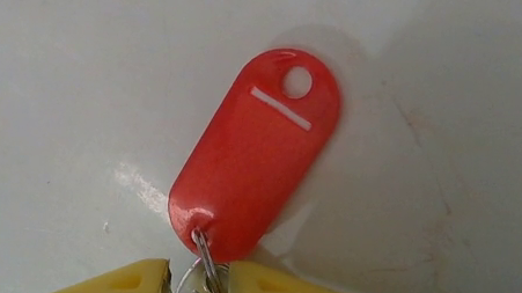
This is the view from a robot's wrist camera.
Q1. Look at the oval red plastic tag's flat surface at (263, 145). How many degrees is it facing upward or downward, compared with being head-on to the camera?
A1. 2° down

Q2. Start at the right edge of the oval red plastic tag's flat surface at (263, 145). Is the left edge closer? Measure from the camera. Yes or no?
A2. no

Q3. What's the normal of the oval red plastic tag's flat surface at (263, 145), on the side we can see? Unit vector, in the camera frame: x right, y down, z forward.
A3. (-0.26, 0.04, -0.96)

